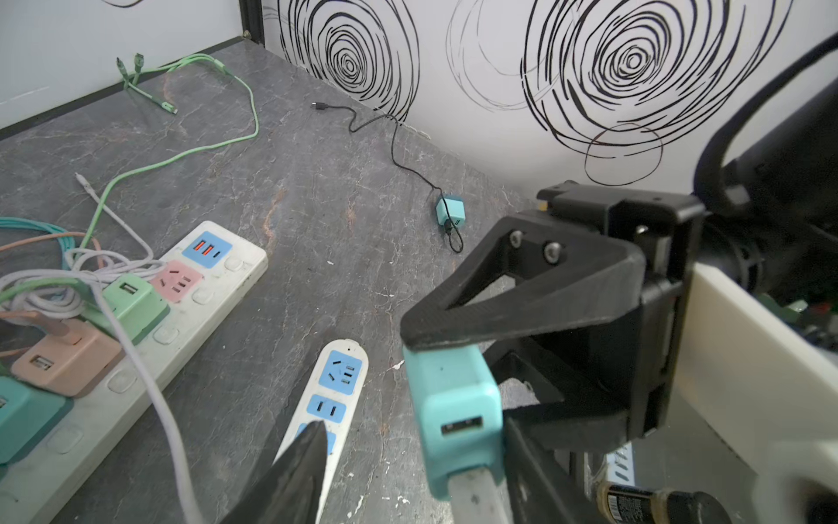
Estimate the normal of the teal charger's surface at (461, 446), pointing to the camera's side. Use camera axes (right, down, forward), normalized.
x=0.14, y=0.29, z=-0.95

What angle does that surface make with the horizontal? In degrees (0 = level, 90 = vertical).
51 degrees

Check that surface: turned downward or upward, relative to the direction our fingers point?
Up

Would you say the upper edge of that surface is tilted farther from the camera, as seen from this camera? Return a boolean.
False

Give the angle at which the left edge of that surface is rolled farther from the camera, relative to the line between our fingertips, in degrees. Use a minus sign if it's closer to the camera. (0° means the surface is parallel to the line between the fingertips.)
-7

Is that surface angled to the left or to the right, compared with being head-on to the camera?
Right

